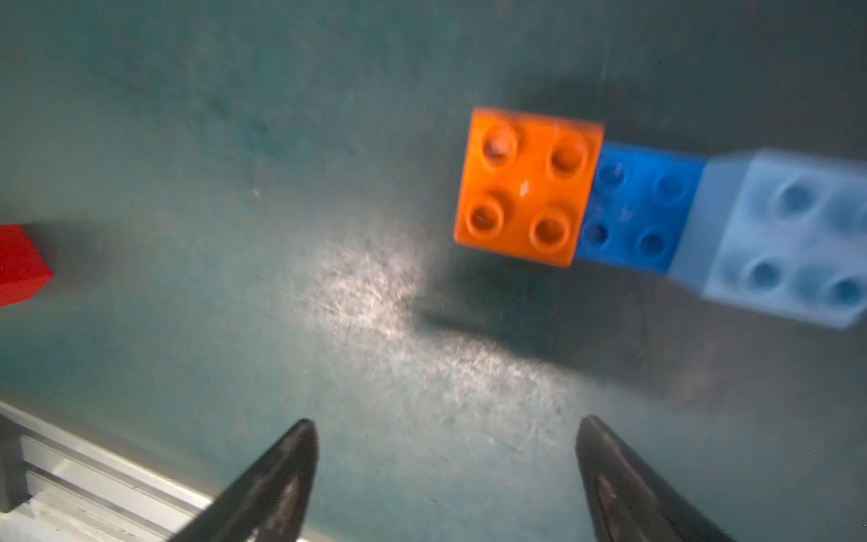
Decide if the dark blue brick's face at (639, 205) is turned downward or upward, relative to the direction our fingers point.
upward

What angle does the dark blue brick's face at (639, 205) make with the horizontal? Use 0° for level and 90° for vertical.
1°

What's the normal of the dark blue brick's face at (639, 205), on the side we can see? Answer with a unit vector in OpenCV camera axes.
(-0.20, 0.21, -0.96)

